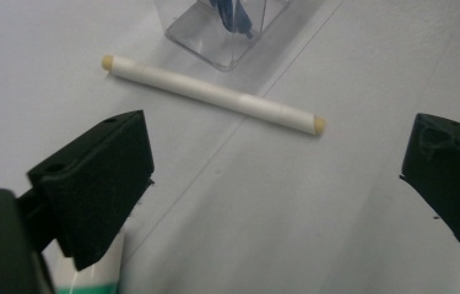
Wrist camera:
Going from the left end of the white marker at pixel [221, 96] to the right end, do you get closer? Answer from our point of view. Yep.
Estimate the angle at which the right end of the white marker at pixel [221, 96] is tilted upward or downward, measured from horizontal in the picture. 17 deg down.
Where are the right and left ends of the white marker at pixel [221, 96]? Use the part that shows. [324, 128] and [102, 60]
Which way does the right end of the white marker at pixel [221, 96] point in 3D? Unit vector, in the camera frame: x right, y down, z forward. (0.94, 0.30, -0.15)
